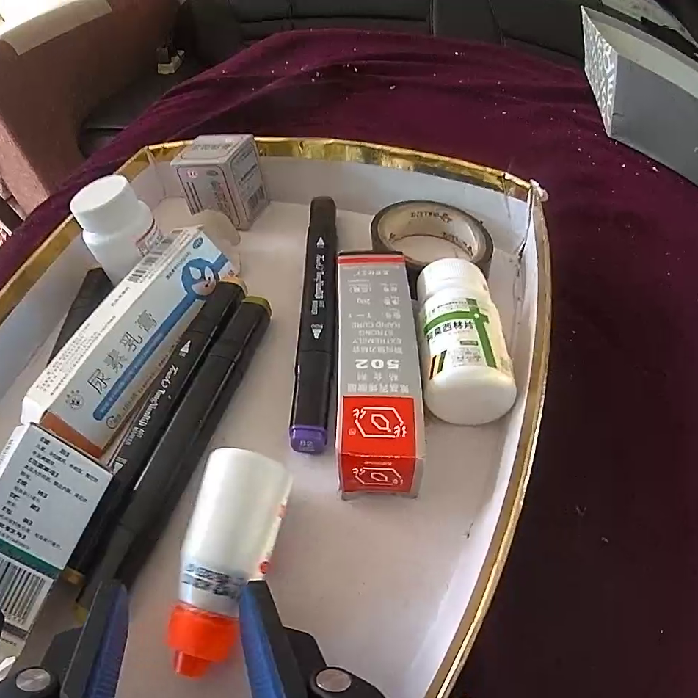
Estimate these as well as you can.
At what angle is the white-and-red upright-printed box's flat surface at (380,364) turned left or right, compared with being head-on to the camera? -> 0 degrees
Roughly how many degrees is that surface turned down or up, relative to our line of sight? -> up by 37 degrees
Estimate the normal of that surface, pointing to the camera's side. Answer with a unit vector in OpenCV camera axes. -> (-0.06, -0.63, -0.78)
